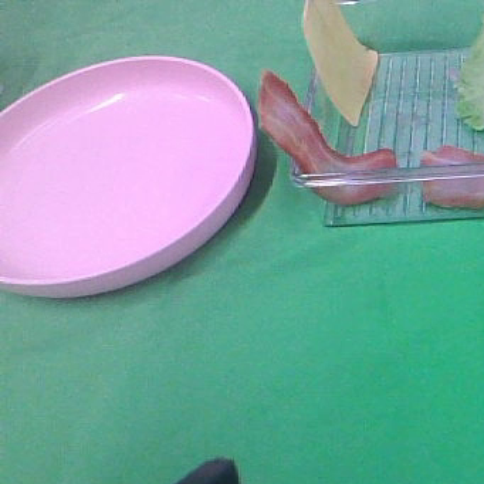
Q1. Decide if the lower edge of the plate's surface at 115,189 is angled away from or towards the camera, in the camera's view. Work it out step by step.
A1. Normal (right, down, forward): (-0.32, -0.63, -0.71)
Result: Towards the camera.

